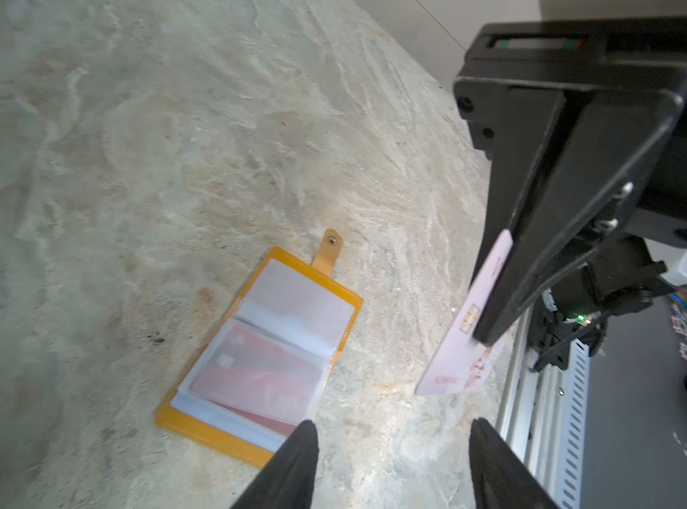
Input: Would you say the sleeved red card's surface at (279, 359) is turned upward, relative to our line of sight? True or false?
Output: true
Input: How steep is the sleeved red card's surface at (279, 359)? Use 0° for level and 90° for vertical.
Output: 1 degree
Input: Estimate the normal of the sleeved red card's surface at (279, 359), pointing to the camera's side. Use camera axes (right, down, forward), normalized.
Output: [0.30, -0.45, -0.84]
